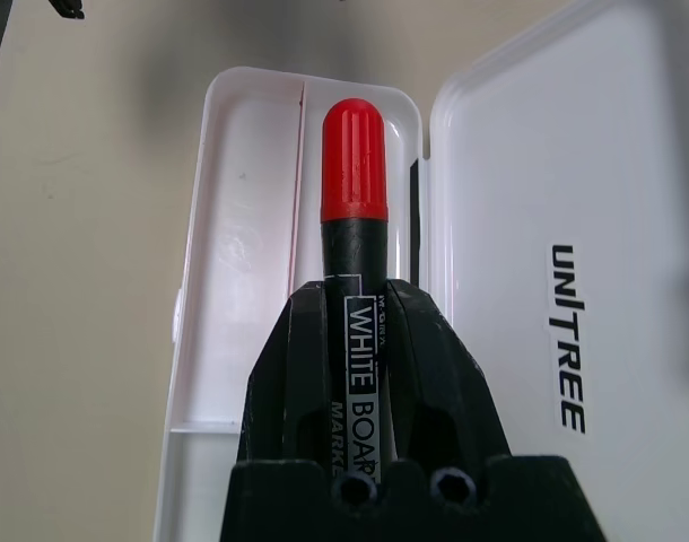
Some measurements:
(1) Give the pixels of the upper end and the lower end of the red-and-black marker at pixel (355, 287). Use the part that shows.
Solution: (353, 98) and (356, 481)
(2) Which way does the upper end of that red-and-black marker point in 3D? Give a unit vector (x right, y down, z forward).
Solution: (-0.01, -0.99, 0.17)
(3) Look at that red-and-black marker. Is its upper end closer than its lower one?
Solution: no
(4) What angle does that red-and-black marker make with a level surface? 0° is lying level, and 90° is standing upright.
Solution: 3°
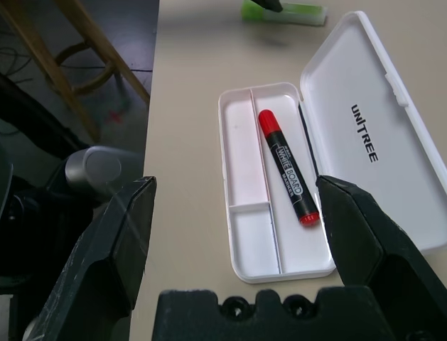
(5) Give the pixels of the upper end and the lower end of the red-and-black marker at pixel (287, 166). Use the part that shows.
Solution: (262, 110) and (313, 224)
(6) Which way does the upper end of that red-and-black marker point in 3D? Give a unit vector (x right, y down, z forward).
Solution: (-0.26, -0.84, 0.49)
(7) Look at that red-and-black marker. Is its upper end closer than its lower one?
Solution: no
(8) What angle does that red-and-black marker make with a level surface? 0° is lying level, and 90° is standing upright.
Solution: 0°
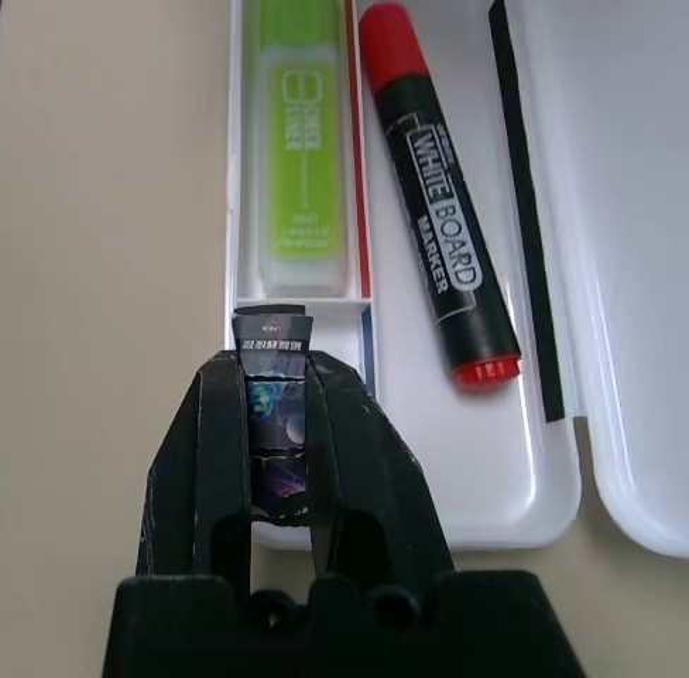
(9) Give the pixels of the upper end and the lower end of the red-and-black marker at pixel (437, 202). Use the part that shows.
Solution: (376, 4) and (492, 386)
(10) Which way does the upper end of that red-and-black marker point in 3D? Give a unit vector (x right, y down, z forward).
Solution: (-0.21, -0.95, 0.24)
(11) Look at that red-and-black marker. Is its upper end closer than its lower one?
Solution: no
